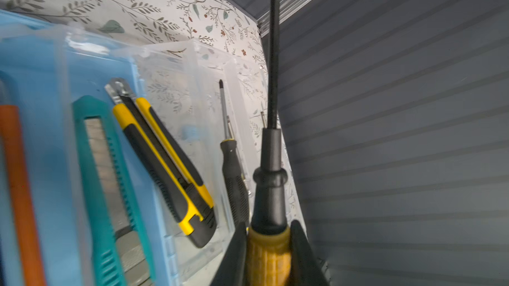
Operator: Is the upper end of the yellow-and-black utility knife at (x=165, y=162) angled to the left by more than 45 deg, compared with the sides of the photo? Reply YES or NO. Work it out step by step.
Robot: Ends: upper (x=112, y=78); lower (x=212, y=238)
Result: NO
